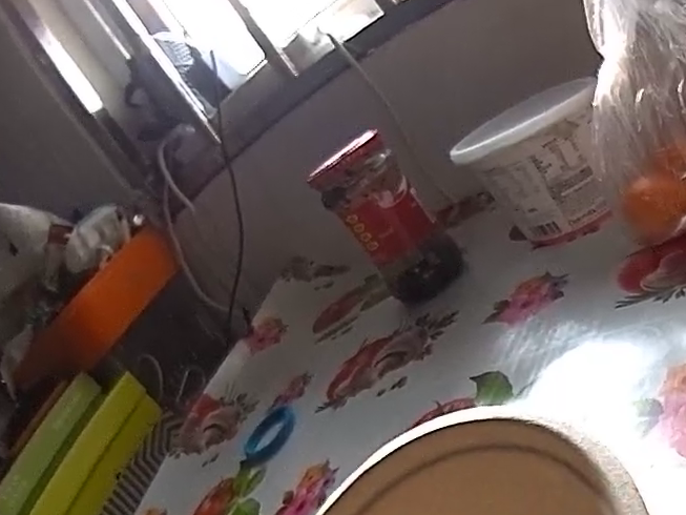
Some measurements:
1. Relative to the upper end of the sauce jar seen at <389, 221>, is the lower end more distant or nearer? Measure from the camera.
More distant.
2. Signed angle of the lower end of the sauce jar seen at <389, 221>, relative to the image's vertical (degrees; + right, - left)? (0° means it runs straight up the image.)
36
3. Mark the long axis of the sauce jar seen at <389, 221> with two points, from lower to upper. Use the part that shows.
<440, 291> and <337, 151>
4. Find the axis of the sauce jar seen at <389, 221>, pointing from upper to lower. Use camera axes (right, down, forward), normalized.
(0.61, 0.77, 0.19)
